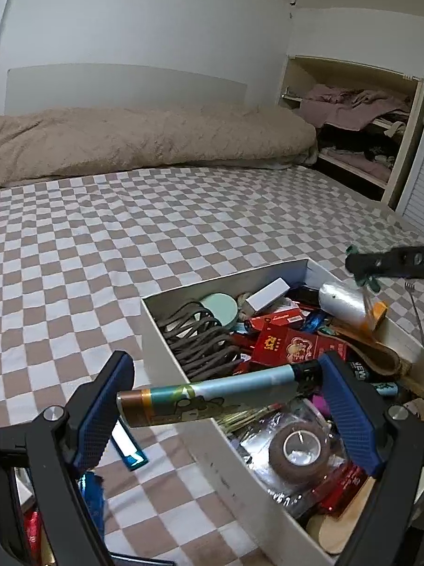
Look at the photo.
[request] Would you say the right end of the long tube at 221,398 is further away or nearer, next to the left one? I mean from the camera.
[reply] Further away
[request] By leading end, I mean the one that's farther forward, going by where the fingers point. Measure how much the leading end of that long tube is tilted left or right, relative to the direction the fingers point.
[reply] Right by 75 degrees
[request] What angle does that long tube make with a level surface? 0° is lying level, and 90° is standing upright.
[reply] 5 degrees
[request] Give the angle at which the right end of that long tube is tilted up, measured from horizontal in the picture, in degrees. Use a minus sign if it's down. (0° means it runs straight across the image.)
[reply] 10
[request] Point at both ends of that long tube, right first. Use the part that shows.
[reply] 323,373 and 118,411
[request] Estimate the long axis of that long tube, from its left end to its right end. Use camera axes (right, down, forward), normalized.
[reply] (0.97, -0.10, 0.21)
